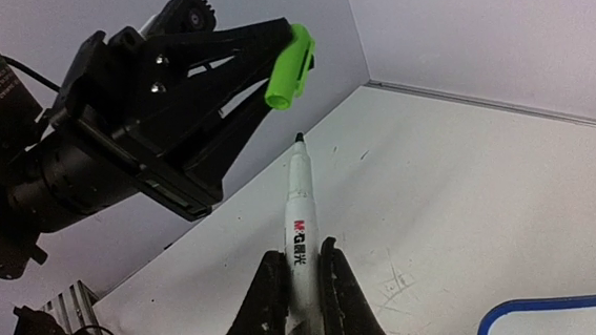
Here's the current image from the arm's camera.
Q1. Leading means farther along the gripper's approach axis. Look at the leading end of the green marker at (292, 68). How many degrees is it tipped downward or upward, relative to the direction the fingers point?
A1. up by 30 degrees

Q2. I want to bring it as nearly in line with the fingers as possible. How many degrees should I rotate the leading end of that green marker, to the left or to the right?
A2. turn it left by 21 degrees

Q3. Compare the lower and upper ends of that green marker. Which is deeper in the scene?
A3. upper

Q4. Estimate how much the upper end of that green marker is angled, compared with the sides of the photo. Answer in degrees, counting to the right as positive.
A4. 23

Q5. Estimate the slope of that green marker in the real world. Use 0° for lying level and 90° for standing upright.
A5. 21 degrees

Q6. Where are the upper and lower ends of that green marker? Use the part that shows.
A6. (309, 27) and (275, 109)

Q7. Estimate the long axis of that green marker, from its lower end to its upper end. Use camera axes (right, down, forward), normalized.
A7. x=0.31, y=-0.89, z=0.34

